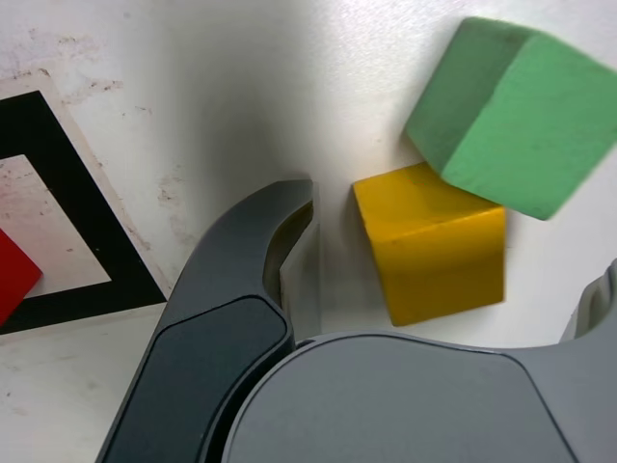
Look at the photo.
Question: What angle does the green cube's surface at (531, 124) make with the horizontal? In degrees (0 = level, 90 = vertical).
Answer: 5 degrees

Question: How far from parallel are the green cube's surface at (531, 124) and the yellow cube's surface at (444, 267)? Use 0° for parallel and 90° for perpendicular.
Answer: 2 degrees

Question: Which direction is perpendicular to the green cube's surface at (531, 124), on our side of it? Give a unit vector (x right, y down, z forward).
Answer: x=-0.02, y=0.53, z=-0.85

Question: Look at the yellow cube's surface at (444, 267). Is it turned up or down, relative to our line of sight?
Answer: Down

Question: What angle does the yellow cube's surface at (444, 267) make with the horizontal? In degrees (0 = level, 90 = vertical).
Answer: 4 degrees

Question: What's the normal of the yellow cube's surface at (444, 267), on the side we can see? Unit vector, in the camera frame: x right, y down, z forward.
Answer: x=0.02, y=0.52, z=-0.85

